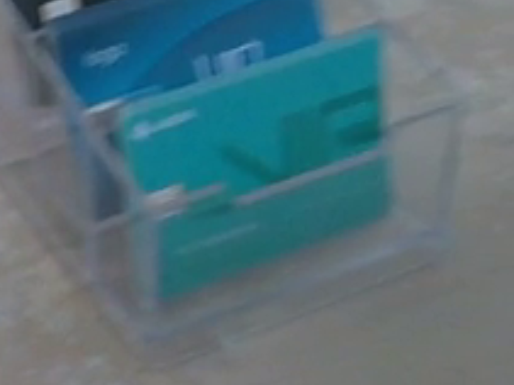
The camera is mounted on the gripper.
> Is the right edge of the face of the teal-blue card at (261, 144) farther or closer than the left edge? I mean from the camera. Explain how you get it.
Normal (right, down, forward): [0.64, 0.12, -0.76]
Result: farther
